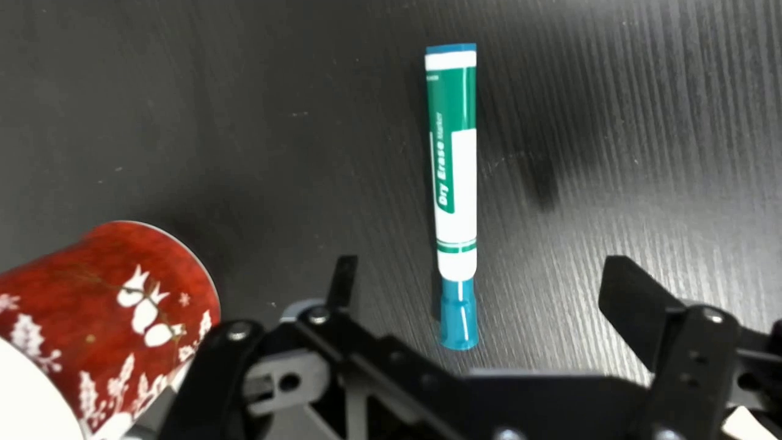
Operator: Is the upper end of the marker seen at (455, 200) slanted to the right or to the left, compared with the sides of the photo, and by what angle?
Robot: left by 2°
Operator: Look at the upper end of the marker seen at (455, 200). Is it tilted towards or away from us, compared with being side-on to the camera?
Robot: towards
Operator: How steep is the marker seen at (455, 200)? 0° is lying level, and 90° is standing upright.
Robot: 2°
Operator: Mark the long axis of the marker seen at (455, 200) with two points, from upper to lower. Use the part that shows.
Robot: (451, 44) and (459, 351)
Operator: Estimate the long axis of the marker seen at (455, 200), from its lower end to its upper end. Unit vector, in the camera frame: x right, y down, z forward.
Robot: (-0.08, -0.93, -0.37)
